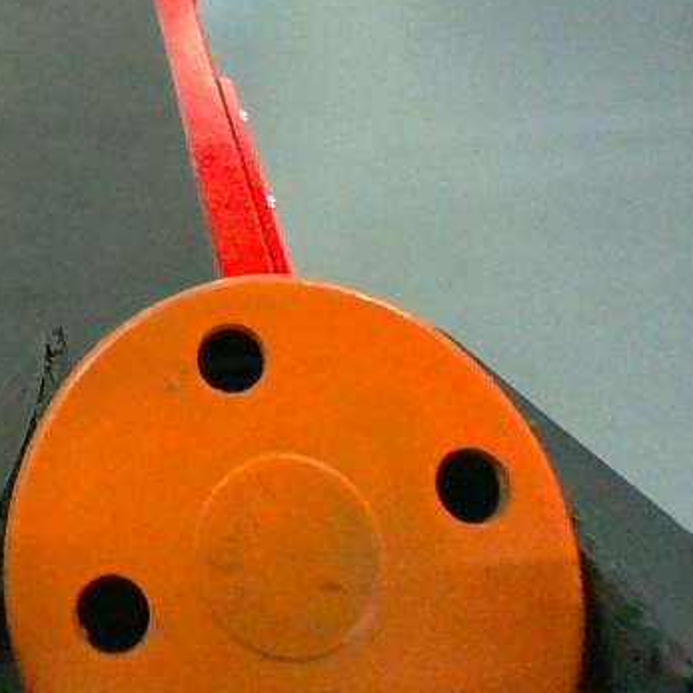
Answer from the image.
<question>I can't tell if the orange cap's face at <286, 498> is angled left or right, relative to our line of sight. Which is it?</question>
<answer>right</answer>
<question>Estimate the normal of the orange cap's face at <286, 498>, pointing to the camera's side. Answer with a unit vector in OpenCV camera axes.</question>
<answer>x=0.22, y=-0.12, z=-0.97</answer>
